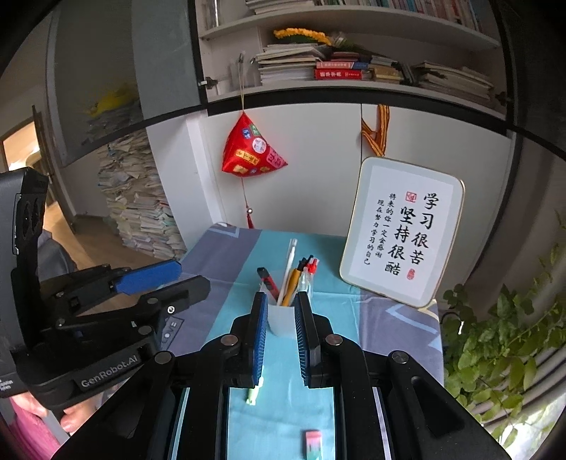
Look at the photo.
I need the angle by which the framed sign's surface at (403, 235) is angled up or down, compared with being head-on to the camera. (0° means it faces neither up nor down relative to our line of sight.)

down by 8 degrees

